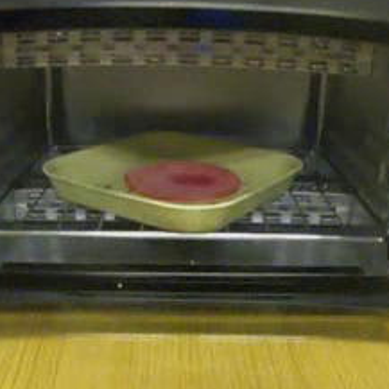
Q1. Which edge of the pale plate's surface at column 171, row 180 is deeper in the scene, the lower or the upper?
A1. Upper

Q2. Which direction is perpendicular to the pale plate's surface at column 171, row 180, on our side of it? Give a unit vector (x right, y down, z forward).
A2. [0.01, -0.91, -0.42]

